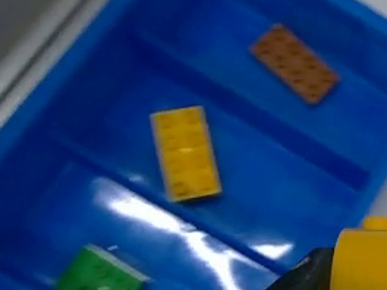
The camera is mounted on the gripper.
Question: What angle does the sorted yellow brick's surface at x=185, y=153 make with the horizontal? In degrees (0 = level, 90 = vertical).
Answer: 3 degrees.

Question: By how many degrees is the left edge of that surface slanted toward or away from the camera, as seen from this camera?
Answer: 8 degrees away from the camera.

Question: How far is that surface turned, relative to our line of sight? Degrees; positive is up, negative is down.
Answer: 14

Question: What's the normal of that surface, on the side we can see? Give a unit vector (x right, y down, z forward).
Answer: [-0.13, -0.26, -0.96]

